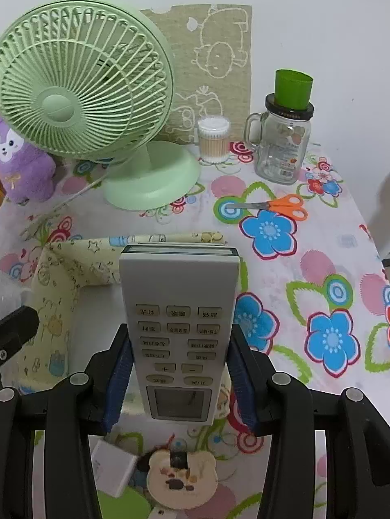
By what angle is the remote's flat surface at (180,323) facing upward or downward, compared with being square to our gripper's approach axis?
6° down
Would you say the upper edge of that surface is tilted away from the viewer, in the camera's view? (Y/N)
N
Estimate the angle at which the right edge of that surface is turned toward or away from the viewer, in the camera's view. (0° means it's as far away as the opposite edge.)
4° toward
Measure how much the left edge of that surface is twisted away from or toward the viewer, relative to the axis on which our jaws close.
3° away
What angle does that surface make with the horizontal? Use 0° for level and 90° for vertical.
50°
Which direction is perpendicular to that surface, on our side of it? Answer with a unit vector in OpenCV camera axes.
x=0.00, y=0.33, z=-0.94
